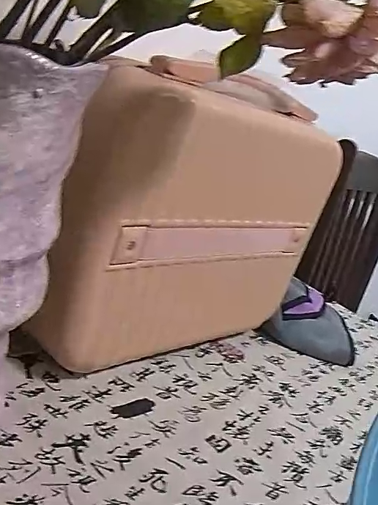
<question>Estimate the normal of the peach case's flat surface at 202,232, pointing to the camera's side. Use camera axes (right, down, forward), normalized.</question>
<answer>x=0.68, y=0.45, z=-0.58</answer>
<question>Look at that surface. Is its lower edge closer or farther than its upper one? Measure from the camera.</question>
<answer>Farther.</answer>
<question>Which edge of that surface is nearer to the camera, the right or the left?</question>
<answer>The left edge.</answer>
